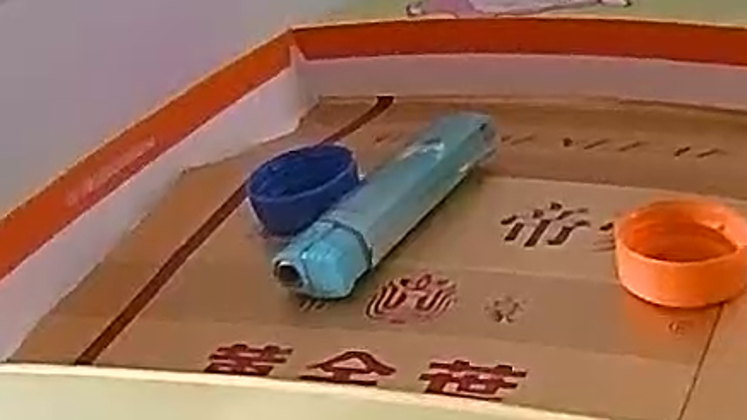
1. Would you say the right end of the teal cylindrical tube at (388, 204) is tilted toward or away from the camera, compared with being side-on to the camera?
Away from the camera
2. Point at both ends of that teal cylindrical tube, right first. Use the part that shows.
(487, 116) and (293, 295)
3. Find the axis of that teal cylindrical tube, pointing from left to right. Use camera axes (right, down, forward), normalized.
x=0.52, y=-0.50, z=0.69
